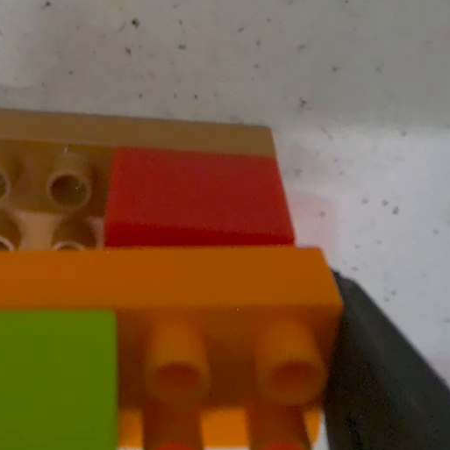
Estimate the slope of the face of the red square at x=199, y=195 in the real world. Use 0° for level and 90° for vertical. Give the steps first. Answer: Normal (right, down, forward): [0.10, -0.73, -0.67]
Up: [0.06, 0.67, -0.74]
Result: 89°
